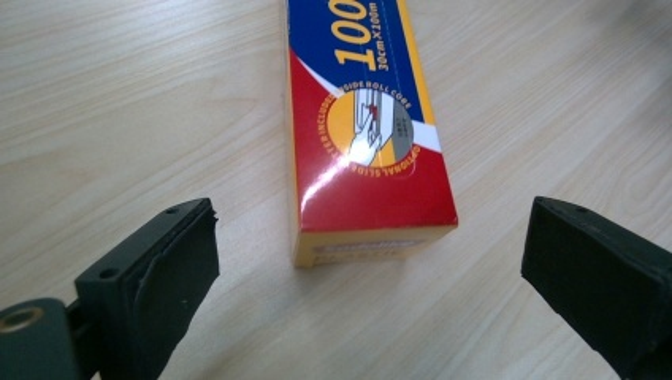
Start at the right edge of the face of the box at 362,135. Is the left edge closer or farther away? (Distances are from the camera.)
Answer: closer
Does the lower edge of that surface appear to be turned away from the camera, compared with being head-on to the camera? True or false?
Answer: false
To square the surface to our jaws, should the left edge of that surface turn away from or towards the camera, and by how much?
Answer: turn it away from the camera by 10 degrees
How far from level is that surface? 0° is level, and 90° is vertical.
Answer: 1 degree
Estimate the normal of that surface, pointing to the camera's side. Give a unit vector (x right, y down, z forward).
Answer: [0.17, -0.39, -0.90]
